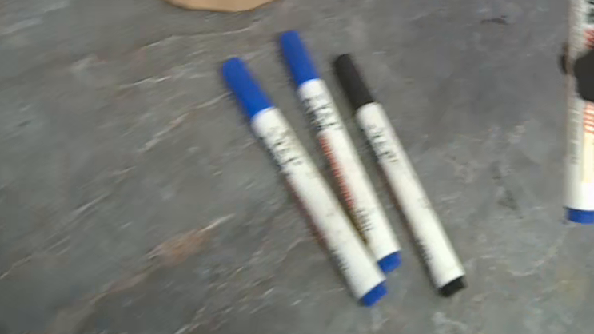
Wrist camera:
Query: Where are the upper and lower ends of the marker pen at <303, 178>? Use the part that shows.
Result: <229, 59> and <378, 299>
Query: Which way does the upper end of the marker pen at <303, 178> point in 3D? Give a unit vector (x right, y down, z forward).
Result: [-0.53, -0.79, 0.31]
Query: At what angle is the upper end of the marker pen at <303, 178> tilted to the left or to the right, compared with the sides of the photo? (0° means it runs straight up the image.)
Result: To the left by 32 deg.
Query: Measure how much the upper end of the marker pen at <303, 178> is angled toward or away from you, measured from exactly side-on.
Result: Away from me by 18 deg.
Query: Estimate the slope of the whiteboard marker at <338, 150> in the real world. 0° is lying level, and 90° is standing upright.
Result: 1 deg.
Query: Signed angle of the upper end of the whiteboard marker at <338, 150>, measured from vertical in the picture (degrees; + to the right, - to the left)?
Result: -24
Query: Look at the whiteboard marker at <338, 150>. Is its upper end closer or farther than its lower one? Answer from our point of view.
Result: Farther.
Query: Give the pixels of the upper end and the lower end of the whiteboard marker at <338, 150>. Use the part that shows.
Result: <285, 32> and <392, 271>
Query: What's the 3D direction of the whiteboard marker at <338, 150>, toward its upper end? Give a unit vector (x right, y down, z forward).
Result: [-0.37, -0.85, 0.38]
